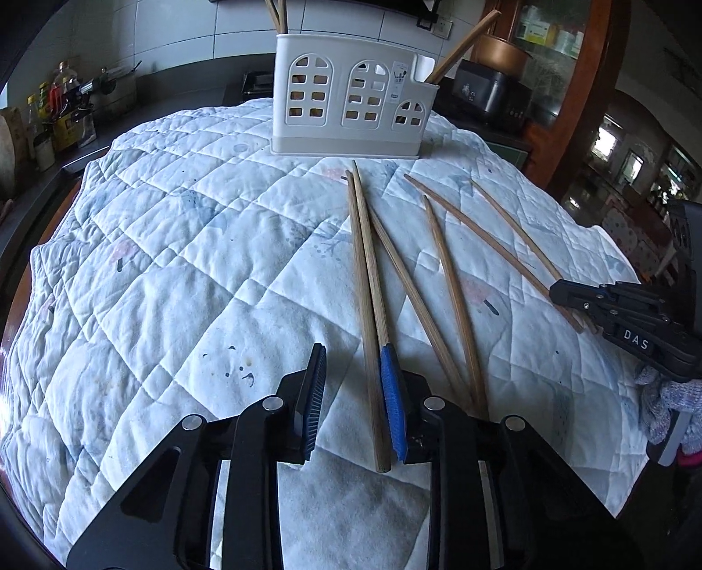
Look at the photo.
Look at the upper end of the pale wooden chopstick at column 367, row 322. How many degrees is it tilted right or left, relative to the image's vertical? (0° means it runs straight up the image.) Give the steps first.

Ends: upper column 348, row 170; lower column 383, row 472
Result: left by 7 degrees

